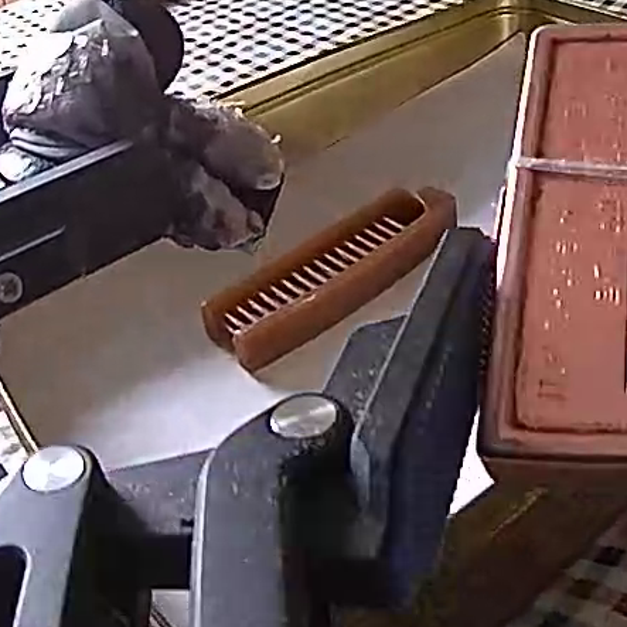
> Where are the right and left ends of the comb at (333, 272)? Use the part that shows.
(451, 193) and (216, 350)
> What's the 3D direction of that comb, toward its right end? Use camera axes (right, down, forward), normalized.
x=0.74, y=-0.52, z=0.42
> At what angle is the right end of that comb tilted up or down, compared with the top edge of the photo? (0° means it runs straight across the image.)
up by 34°
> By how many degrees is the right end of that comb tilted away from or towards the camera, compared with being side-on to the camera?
away from the camera by 28°
